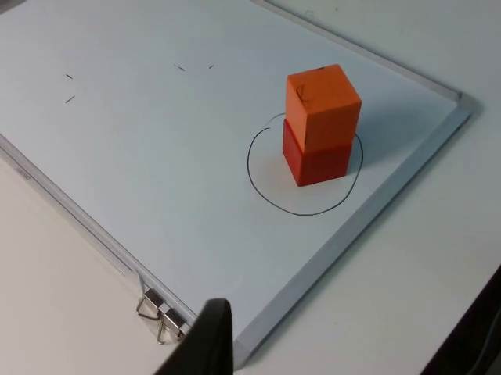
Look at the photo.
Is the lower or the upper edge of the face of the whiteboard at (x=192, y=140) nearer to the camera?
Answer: The lower edge.
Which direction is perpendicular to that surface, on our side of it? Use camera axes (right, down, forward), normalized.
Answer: (-0.04, -0.60, -0.80)
